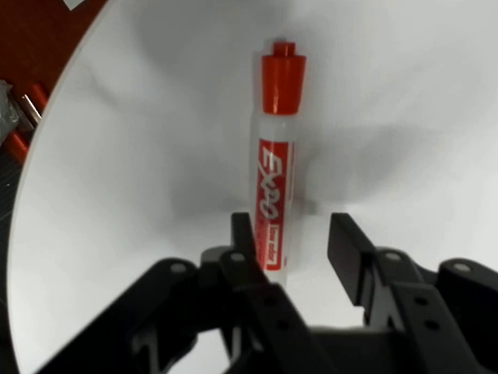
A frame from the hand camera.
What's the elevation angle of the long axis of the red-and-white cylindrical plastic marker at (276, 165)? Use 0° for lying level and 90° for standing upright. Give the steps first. Ends: upper (281, 42); lower (271, 283)
Axis, lower to upper (right, down, forward): [0.01, -0.94, -0.33]
Up: [0.08, 0.38, -0.92]
Result: 3 degrees.
